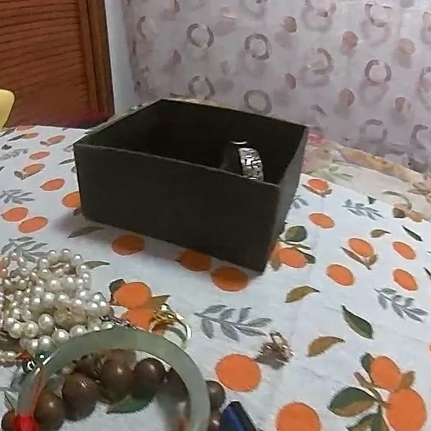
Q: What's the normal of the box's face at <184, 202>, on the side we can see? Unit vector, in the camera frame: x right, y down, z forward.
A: (-0.35, 0.47, -0.81)
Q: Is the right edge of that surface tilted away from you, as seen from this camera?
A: no
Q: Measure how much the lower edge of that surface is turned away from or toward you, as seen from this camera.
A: away by 30°
